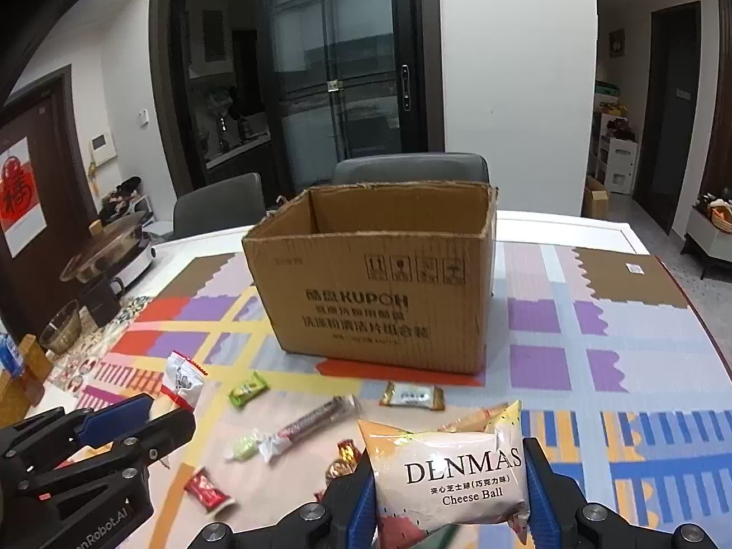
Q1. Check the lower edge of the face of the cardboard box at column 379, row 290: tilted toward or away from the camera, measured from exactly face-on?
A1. away

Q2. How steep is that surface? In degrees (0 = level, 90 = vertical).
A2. 89 degrees

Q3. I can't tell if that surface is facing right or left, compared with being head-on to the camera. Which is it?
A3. left

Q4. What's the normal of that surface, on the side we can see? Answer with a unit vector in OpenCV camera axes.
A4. x=-0.36, y=0.53, z=-0.77

